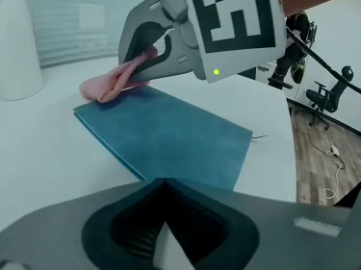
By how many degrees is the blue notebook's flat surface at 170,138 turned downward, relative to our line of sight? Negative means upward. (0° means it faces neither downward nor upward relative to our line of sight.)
-45
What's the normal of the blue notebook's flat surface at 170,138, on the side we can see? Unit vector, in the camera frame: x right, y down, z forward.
(0.17, -0.72, -0.67)
